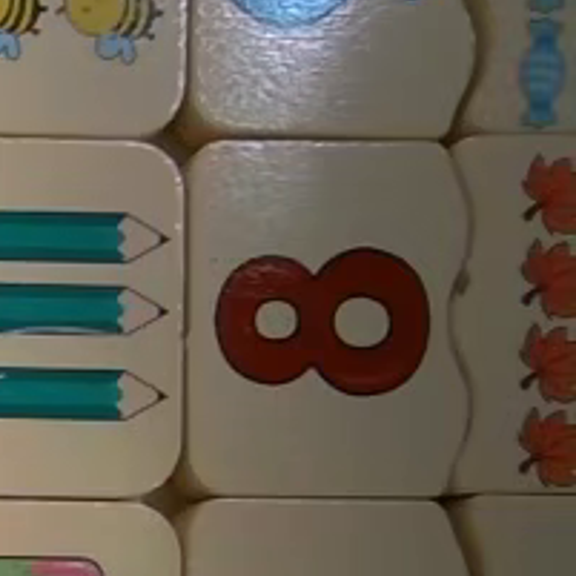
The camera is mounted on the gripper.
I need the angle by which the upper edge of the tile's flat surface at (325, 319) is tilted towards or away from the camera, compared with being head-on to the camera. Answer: 15° away from the camera
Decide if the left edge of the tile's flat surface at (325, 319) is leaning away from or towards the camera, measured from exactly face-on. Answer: towards the camera
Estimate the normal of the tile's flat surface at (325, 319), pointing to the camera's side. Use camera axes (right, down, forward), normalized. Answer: [0.47, -0.25, -0.85]
